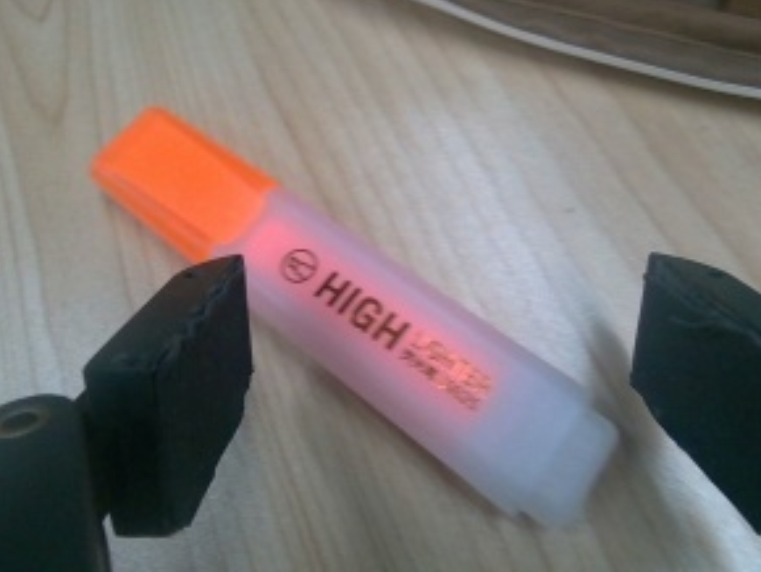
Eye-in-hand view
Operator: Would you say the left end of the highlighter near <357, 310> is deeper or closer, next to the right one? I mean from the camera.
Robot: deeper
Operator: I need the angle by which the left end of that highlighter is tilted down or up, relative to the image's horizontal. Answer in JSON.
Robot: {"direction": "up", "degrees": 37}
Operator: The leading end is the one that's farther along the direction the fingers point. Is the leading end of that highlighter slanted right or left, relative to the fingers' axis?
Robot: left
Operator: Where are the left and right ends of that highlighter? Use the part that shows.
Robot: <120, 128> and <594, 491>
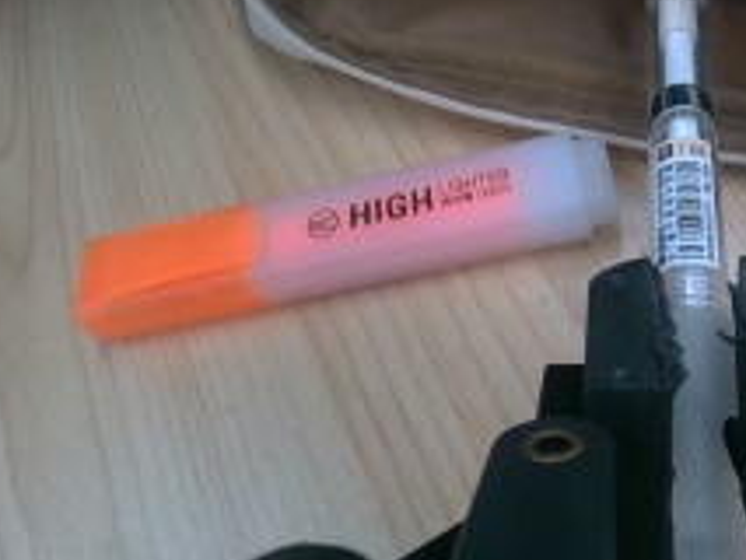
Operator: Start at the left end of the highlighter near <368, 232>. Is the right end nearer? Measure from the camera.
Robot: yes
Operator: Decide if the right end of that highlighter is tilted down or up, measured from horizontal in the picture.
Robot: up
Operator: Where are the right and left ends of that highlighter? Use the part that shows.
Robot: <612, 175> and <72, 302>
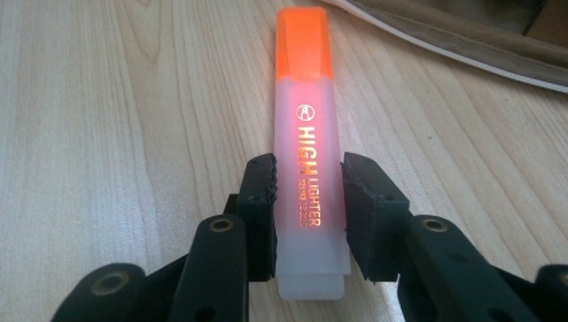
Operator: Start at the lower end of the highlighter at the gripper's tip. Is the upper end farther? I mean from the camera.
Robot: yes
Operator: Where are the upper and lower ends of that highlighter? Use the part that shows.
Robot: <304, 7> and <313, 300>
